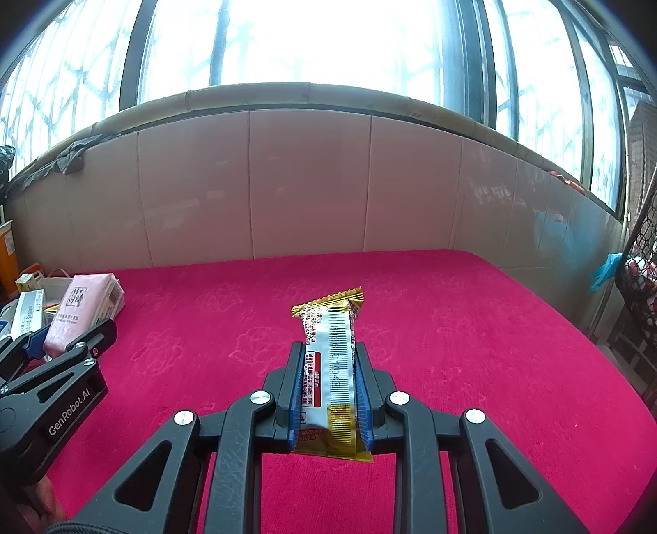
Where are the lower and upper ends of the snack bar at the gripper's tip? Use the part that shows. (x=328, y=462) and (x=329, y=287)
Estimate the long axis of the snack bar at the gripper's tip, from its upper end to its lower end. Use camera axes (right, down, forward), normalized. [0.00, 0.74, -0.67]
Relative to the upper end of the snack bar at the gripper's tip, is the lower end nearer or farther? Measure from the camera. Nearer
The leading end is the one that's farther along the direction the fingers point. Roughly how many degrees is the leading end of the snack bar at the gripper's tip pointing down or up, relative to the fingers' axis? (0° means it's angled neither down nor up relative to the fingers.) Up by 37°
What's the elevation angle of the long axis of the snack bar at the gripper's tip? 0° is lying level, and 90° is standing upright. 23°
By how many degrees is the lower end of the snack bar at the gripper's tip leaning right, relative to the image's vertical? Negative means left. 0
